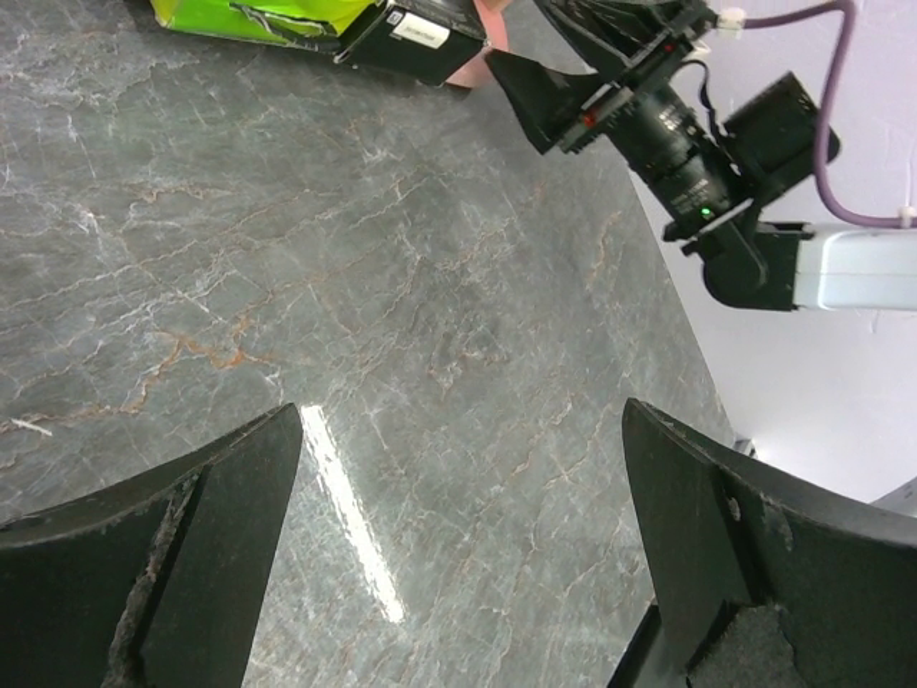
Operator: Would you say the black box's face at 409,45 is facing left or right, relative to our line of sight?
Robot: Right
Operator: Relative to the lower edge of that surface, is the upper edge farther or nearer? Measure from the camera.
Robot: Nearer
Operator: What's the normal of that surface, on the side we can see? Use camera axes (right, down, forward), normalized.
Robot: [0.39, 0.92, -0.06]
